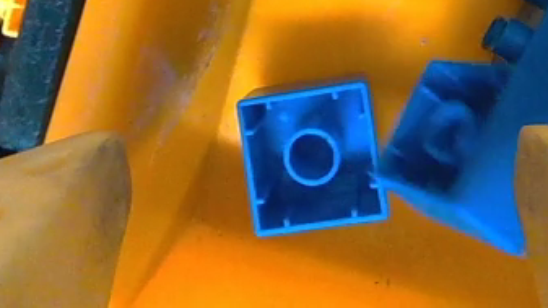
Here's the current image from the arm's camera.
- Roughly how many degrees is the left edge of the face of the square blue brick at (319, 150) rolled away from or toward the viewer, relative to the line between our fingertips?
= away by 7°
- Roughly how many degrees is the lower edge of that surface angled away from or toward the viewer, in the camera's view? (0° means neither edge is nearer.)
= away by 13°
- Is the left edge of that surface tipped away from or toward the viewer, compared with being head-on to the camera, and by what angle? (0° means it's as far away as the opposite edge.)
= away by 7°
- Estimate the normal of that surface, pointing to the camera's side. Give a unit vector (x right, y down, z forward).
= [-0.18, 0.23, -0.96]
